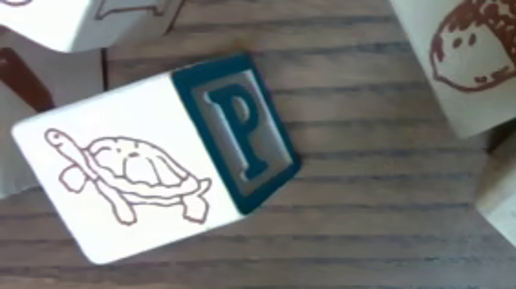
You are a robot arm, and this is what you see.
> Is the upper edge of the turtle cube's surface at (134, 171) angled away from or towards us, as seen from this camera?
Towards
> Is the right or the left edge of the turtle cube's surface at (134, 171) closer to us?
Right
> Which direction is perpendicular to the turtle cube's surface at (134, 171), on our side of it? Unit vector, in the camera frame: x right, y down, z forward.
[-0.40, 0.28, -0.87]
